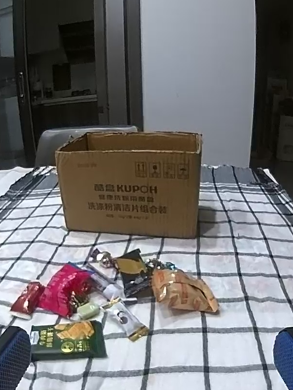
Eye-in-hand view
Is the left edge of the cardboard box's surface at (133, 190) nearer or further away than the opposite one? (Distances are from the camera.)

further away

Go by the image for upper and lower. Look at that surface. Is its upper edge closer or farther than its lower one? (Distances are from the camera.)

closer

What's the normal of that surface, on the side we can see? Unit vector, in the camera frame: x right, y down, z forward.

(-0.19, 0.42, -0.89)

